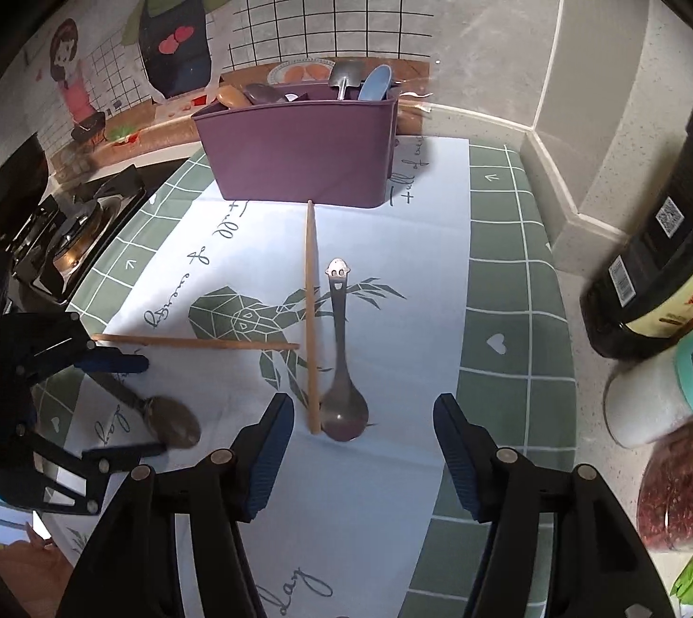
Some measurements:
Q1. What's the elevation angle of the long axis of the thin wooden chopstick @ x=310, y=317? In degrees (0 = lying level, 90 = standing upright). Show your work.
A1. Ends: upper x=311, y=200; lower x=315, y=433
Axis, lower to upper (right, down, forward): (-0.08, -0.84, 0.54)
Up: (-0.07, -0.54, -0.84)
Result: 0°

